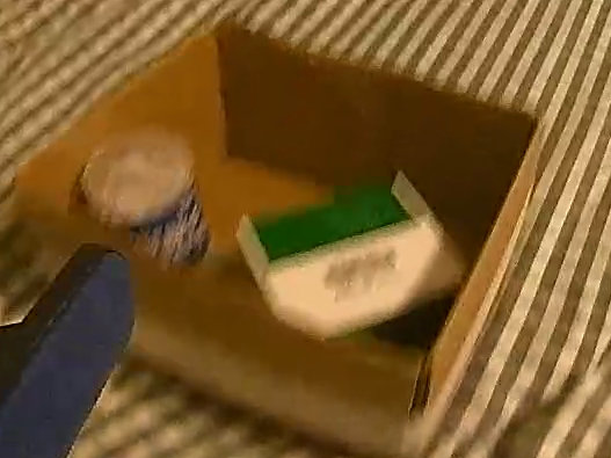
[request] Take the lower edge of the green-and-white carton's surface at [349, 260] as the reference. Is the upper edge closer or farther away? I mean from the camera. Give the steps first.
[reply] Normal (right, down, forward): x=-0.01, y=-0.66, z=-0.75
Result: Farther away.
